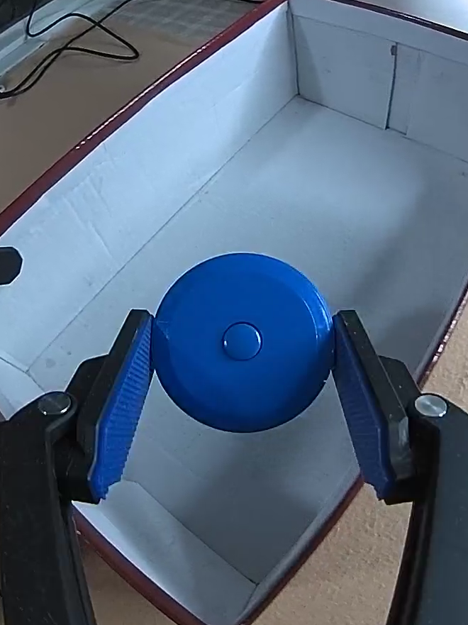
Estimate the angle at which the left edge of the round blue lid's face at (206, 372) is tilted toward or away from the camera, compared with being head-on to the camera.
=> Away by 7°
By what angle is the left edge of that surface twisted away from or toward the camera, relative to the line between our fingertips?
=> Away by 3°
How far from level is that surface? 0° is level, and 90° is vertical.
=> 21°
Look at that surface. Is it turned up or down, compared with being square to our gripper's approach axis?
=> Up
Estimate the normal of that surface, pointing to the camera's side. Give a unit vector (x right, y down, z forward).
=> [-0.06, -0.07, -1.00]
